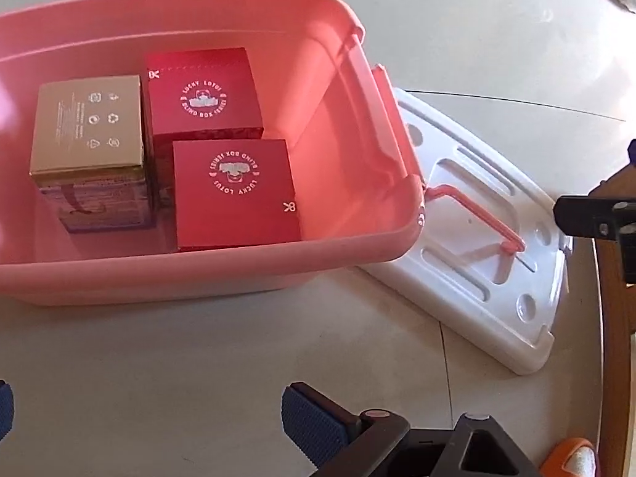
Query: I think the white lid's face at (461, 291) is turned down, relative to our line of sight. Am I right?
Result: No.
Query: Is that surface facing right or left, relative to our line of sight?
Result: Right.
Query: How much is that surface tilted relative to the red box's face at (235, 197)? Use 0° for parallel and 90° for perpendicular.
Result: 1°.
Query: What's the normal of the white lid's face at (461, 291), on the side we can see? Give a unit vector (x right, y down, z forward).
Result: x=0.28, y=-0.34, z=-0.90
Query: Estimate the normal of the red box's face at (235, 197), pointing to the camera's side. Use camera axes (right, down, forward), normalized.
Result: x=0.26, y=-0.35, z=-0.90
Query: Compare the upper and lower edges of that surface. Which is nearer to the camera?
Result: Lower.
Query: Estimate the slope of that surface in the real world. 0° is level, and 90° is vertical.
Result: 2°.
